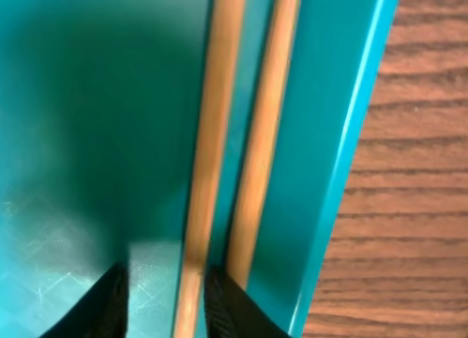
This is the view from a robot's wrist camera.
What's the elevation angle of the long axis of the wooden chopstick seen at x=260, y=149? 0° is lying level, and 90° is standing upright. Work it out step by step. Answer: Ends: lower x=234, y=286; upper x=287, y=0
Axis, upper to lower (right, down, forward): [-0.15, 0.95, 0.26]
Up: [0.28, 0.30, -0.91]
Result: 1°
